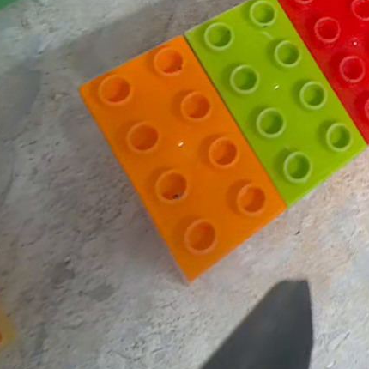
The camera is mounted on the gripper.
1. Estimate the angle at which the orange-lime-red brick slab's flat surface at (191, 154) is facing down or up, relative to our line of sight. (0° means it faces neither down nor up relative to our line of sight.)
Up by 12 deg.
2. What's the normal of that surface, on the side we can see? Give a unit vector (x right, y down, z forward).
x=-0.01, y=-0.16, z=-0.99
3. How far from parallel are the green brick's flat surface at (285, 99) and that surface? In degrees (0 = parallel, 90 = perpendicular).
1 deg.
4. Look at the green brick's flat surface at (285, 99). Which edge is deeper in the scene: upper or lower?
Upper.
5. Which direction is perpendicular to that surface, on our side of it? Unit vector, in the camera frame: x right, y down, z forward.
x=-0.02, y=-0.14, z=-0.99
